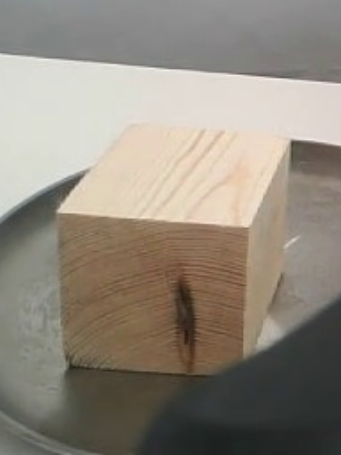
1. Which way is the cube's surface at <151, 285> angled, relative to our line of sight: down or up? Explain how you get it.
Normal (right, down, forward): [-0.23, 0.56, -0.80]
Result: down
